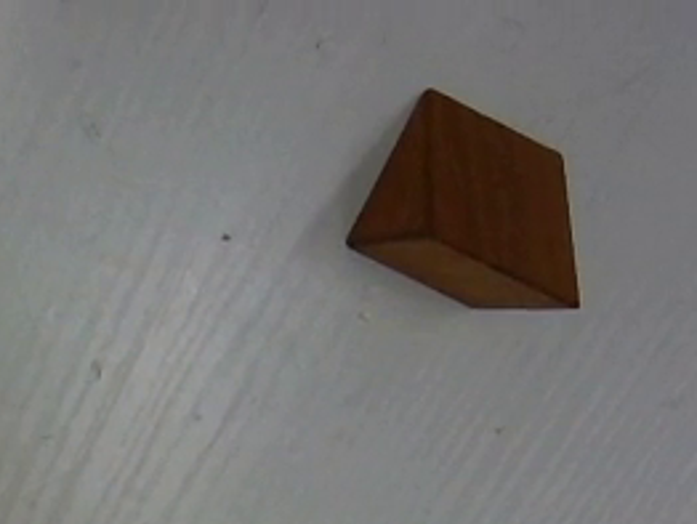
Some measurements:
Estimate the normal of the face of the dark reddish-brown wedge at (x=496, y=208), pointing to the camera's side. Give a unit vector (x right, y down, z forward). (0.51, -0.54, -0.67)
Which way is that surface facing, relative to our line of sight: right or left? Right.
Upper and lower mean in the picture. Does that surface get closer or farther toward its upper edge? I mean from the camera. Farther.
